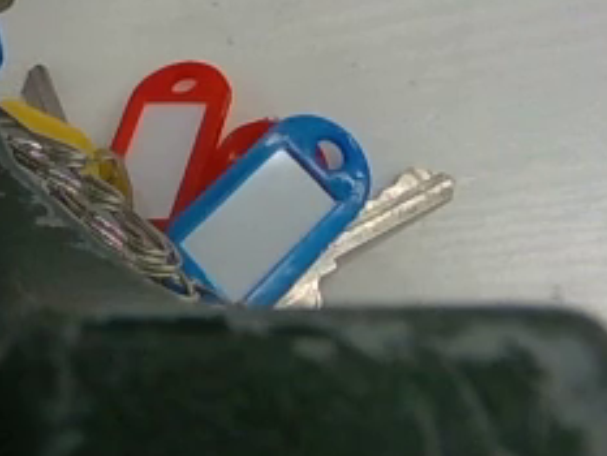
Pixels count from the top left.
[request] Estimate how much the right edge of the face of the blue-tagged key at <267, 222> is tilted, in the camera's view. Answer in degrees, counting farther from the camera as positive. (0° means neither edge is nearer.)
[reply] 15
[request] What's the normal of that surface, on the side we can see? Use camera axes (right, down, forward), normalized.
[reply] (0.28, -0.16, -0.95)
